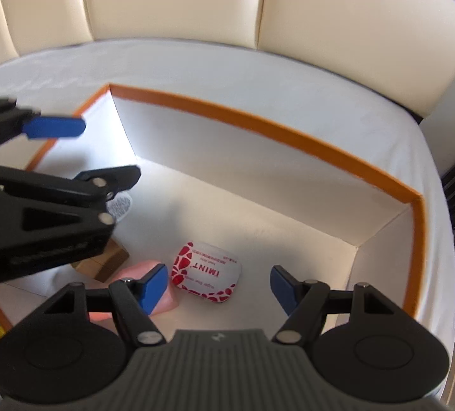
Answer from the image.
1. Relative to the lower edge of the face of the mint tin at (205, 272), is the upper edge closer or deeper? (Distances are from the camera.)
Deeper
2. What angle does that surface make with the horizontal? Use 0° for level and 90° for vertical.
4 deg
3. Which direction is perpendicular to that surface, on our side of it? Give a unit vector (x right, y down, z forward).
(0.12, -0.51, -0.85)
